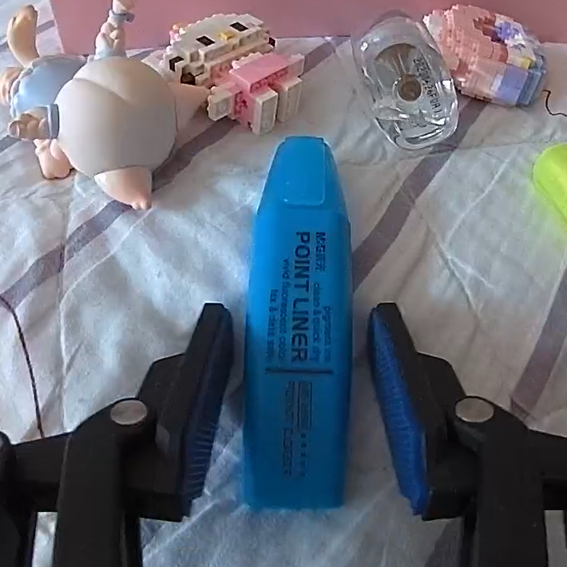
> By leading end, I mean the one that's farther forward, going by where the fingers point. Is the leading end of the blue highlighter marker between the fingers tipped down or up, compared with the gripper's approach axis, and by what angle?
Up by 41°.
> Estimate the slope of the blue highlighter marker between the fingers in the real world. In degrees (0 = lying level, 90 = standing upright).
7°.
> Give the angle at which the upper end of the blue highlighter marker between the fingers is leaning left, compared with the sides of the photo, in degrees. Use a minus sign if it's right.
-1
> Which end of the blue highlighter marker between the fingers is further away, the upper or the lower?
Upper.
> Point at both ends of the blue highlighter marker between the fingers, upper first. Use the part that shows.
x=301, y=136 and x=296, y=511
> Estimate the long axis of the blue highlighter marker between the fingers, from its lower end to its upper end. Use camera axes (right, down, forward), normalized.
(0.03, -0.92, 0.39)
